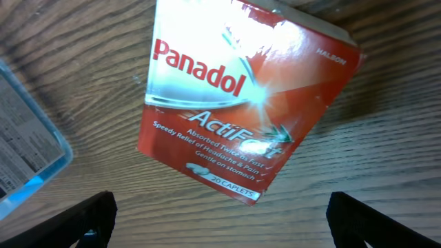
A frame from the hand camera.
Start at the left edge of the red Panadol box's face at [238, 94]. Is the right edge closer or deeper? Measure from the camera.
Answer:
closer
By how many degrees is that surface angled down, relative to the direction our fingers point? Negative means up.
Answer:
4
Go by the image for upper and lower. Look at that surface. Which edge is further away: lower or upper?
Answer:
lower
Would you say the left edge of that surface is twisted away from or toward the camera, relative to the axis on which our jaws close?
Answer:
away
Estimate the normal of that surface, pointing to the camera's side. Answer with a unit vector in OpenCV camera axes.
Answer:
[-0.27, 0.46, -0.84]
